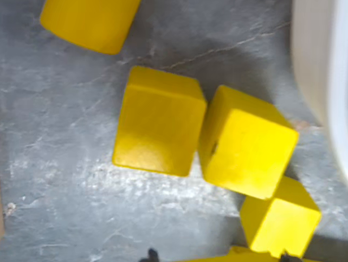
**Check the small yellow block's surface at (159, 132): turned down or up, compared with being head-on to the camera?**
Down

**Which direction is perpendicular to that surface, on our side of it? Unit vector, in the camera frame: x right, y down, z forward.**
(0.06, 0.40, -0.92)

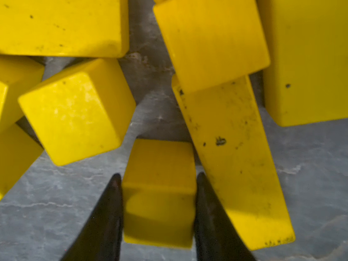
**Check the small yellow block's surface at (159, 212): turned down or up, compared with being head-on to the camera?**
Down

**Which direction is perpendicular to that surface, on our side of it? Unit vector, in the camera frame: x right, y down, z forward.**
(-0.01, 0.49, -0.87)

